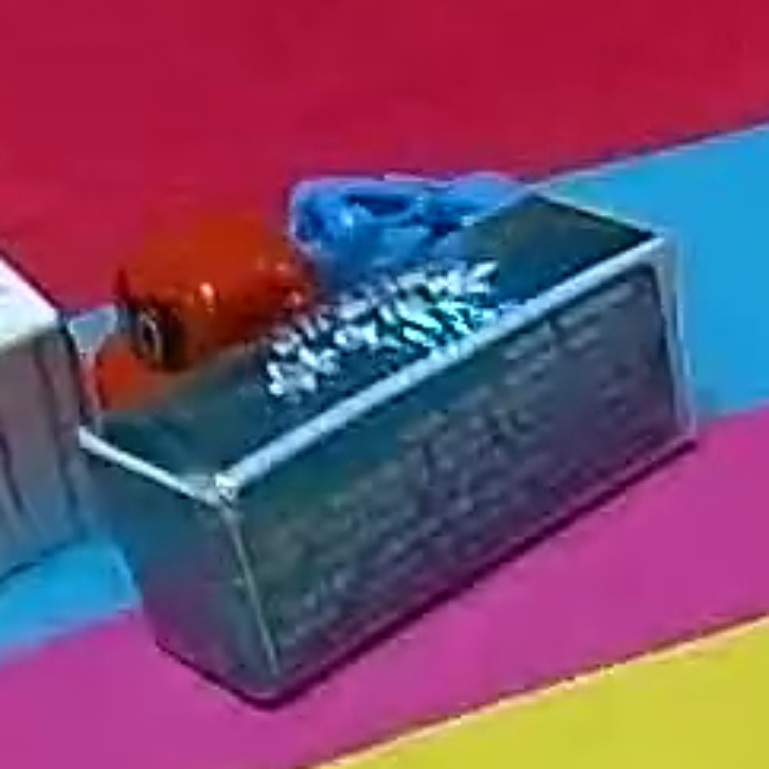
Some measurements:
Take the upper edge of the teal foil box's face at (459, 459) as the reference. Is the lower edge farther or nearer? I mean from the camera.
Farther.
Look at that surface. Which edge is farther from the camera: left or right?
The right edge.
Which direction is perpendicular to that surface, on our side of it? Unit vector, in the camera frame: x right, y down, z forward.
(0.61, 0.18, -0.77)
